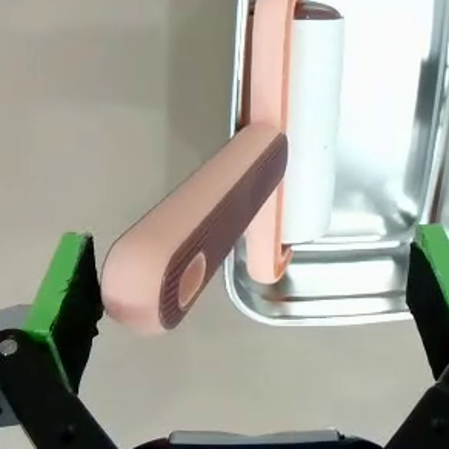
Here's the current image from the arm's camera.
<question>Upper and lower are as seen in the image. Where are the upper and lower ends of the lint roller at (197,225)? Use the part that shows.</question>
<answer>(280,130) and (112,318)</answer>
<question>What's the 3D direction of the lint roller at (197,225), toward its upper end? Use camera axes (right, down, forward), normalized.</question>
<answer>[0.37, -0.47, 0.80]</answer>
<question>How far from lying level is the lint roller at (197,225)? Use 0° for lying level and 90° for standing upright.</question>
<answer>64°</answer>
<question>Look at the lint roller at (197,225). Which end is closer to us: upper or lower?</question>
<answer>lower</answer>
